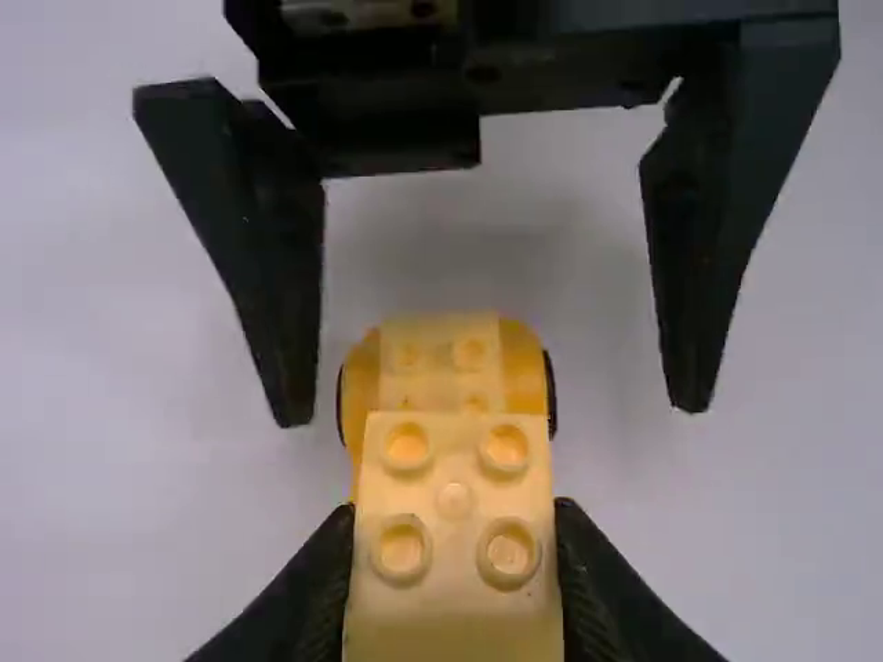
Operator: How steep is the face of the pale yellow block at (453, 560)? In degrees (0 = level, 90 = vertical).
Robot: 2 deg
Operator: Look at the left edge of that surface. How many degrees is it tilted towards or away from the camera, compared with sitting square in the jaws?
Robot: Away from the camera by 1 deg
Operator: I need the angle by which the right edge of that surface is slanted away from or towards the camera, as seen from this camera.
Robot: Towards the camera by 2 deg
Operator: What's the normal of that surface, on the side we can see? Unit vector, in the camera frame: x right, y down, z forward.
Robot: x=-0.05, y=-0.51, z=-0.86
